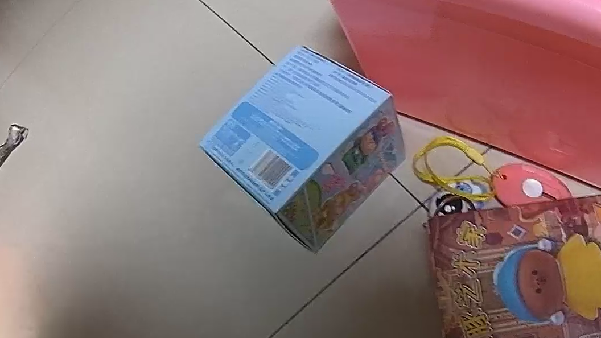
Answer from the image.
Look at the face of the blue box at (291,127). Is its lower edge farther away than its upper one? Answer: No.
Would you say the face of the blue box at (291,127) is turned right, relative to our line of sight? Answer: No.
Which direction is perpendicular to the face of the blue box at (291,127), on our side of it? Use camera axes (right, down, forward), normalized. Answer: [-0.34, -0.47, -0.82]
